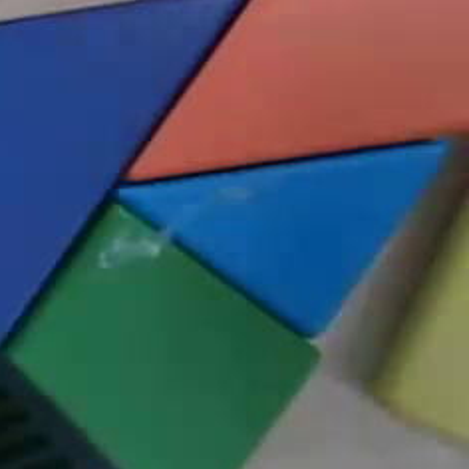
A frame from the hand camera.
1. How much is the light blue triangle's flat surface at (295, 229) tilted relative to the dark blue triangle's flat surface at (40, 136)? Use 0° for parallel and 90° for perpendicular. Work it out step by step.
Normal (right, down, forward): x=0.37, y=0.16, z=-0.91
Other normal: x=0.35, y=0.13, z=-0.93
Result: 2 deg
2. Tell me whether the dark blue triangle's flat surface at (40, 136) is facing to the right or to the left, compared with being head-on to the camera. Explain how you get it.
Normal (right, down, forward): x=0.35, y=0.13, z=-0.93
Result: To the right
